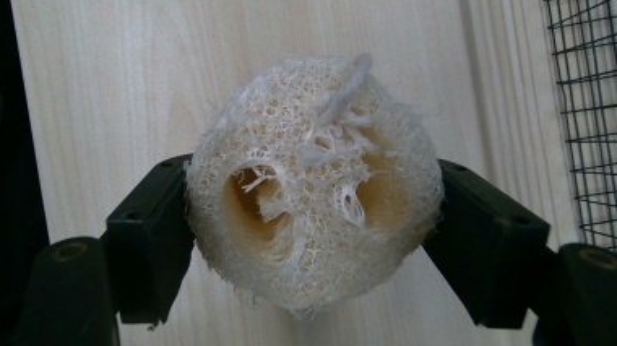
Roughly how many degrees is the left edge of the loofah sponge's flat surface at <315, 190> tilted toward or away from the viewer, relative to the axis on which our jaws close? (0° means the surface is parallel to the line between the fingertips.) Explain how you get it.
Normal (right, down, forward): (0.12, 0.24, -0.96)
Line between the fingertips: (0.99, 0.00, 0.11)
Result: toward by 1 deg
